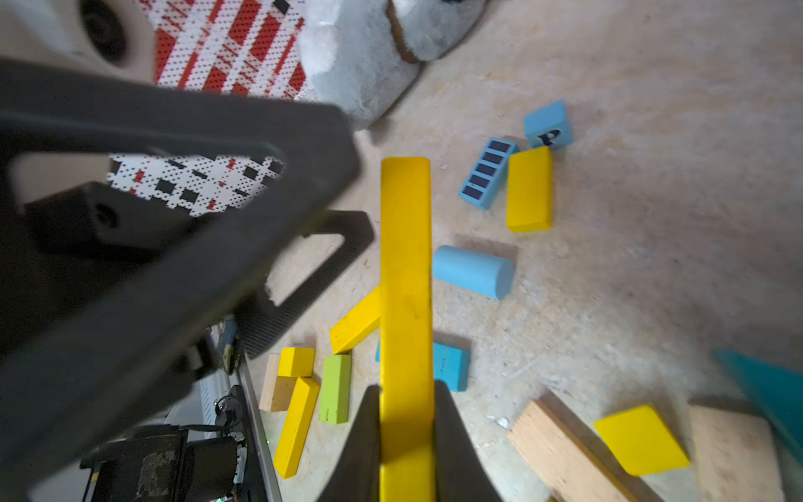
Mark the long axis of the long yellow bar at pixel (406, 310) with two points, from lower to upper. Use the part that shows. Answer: (404, 501) and (408, 157)
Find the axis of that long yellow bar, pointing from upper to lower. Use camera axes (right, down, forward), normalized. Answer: (-0.01, 0.99, -0.13)
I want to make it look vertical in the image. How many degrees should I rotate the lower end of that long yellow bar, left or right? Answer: turn it 1 deg right
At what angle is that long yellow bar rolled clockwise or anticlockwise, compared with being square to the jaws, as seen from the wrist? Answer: 0 deg
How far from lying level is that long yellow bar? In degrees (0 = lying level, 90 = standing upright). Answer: 11 deg
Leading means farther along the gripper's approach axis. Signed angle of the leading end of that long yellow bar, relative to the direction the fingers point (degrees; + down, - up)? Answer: -55
